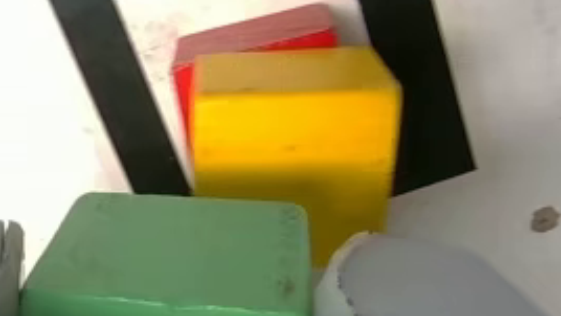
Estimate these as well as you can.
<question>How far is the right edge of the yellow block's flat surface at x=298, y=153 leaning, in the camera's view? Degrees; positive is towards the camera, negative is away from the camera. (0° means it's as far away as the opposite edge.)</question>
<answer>-2</answer>
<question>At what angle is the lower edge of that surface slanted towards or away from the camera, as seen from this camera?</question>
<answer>14° away from the camera</answer>
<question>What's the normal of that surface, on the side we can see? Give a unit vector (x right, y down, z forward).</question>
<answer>(0.01, 0.25, -0.97)</answer>
